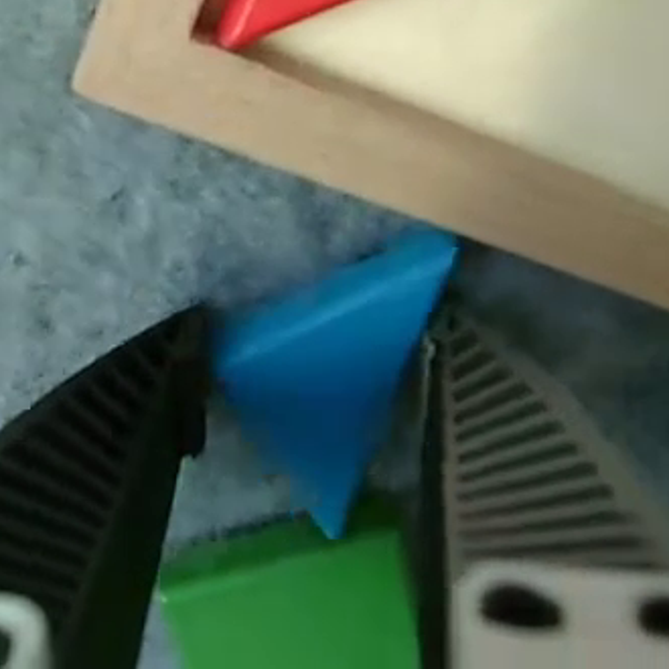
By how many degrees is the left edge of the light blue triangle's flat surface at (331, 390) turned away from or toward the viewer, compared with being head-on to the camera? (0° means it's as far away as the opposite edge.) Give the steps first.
Normal (right, down, forward): x=0.09, y=0.56, z=-0.82
Result: 6° toward the viewer
